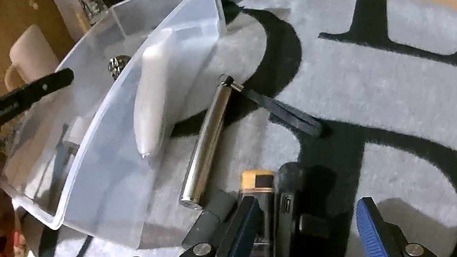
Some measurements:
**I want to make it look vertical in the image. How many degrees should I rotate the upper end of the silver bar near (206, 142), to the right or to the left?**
Turn it to the left by 17 degrees

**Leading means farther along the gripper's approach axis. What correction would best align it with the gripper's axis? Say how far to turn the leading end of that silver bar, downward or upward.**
Turn it downward by 43 degrees

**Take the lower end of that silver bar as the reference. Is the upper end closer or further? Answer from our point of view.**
Further

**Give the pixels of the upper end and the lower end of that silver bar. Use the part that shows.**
(228, 79) and (190, 207)

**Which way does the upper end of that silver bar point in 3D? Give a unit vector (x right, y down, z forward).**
(0.23, -0.81, 0.54)

